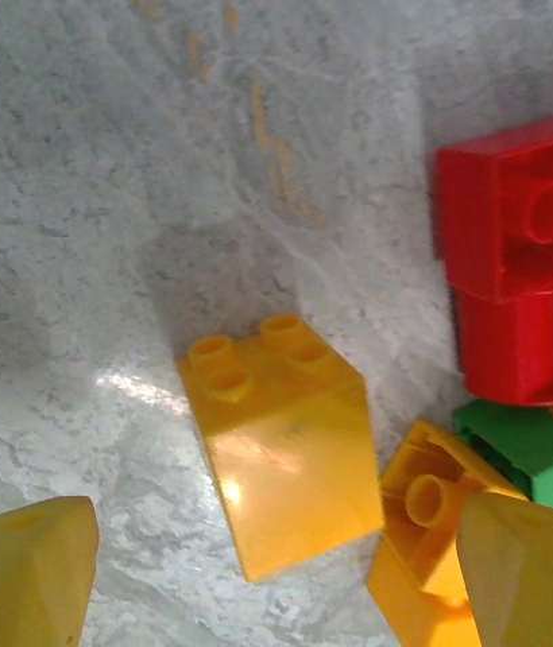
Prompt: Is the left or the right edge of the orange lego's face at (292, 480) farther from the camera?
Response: the right edge

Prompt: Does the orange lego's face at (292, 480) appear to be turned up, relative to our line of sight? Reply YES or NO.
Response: NO

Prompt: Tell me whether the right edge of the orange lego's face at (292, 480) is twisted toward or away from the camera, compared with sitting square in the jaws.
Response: away from the camera

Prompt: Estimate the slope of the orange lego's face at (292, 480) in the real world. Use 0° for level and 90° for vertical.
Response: 1°

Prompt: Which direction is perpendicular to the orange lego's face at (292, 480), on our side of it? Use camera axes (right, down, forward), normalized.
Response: x=0.30, y=0.37, z=-0.88

